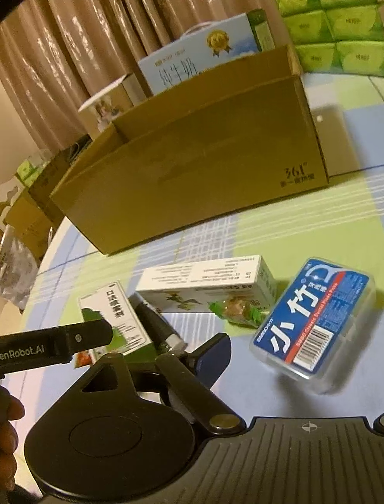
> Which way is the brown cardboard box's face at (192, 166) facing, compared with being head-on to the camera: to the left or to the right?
Left
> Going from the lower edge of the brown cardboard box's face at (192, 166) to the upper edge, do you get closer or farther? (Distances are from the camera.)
Closer
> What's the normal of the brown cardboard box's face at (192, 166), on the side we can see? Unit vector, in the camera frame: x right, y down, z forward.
(-0.15, 0.77, -0.62)
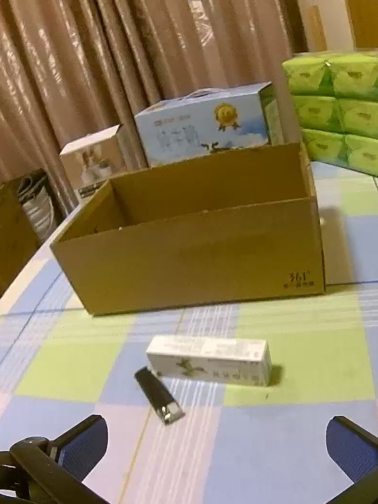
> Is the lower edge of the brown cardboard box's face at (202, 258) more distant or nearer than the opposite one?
More distant
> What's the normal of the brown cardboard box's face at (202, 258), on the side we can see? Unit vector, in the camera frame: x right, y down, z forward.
(-0.19, 0.57, -0.80)
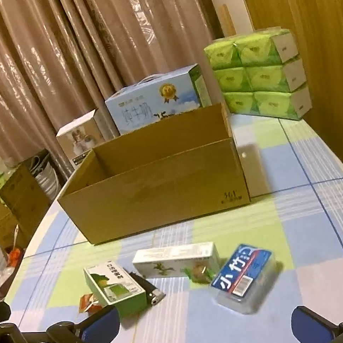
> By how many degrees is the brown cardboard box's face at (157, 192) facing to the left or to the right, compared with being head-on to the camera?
8° left
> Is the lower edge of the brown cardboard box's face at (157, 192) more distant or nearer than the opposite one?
More distant
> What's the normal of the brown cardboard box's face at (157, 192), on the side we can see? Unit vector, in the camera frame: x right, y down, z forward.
(-0.07, 0.52, -0.85)
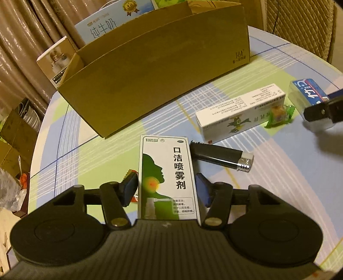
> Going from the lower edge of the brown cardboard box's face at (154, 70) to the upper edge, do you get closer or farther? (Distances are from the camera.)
Closer
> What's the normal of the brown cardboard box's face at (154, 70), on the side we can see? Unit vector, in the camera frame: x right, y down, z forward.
(0.38, 0.69, -0.61)
